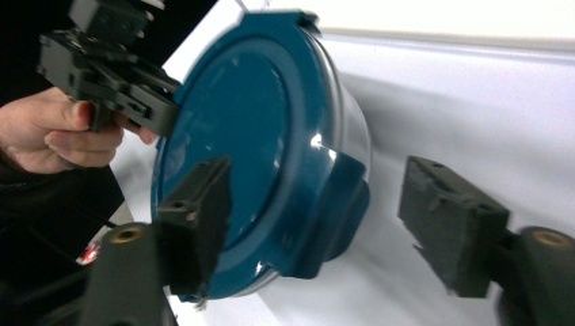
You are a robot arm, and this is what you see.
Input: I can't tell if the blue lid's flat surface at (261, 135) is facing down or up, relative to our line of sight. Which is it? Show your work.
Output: Normal (right, down, forward): [-0.69, -0.22, -0.69]
Result: up
